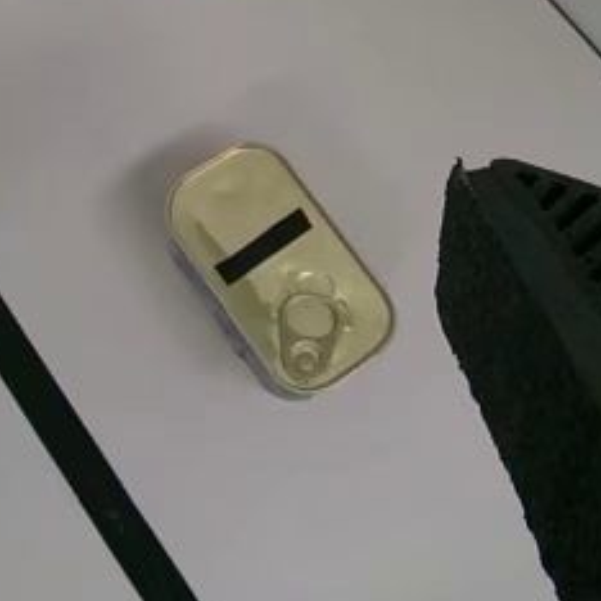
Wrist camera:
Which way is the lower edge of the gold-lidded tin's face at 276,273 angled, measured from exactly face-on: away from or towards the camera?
towards
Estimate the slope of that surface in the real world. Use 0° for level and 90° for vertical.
2°
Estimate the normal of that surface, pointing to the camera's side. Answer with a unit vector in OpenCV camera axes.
(0.13, -0.20, -0.97)
